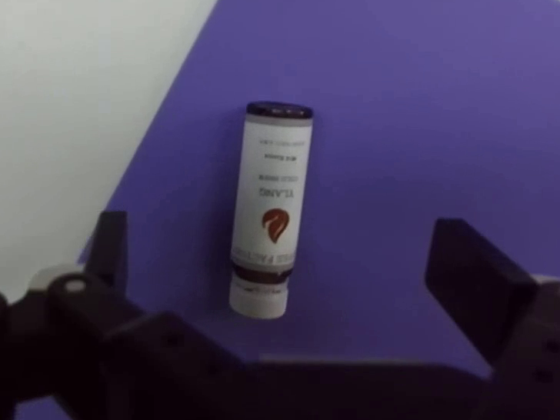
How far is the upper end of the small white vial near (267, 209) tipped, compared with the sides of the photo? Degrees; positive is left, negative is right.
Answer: -6
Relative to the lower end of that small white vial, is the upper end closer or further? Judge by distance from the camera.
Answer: Closer.
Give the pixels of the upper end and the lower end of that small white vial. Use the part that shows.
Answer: (279, 102) and (255, 318)
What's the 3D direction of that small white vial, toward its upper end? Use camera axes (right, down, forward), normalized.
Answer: [0.12, -0.96, -0.27]
